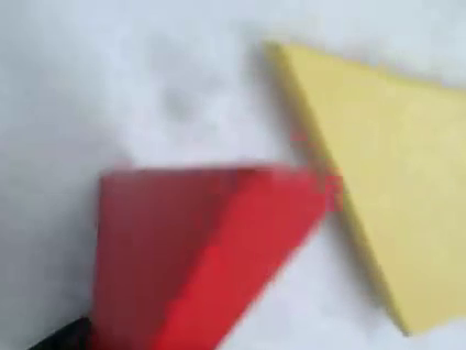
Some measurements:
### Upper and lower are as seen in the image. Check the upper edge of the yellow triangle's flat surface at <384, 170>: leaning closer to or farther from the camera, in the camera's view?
Closer.

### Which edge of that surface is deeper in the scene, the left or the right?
Right.

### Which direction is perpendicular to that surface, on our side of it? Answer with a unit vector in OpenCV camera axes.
x=0.19, y=0.25, z=-0.95

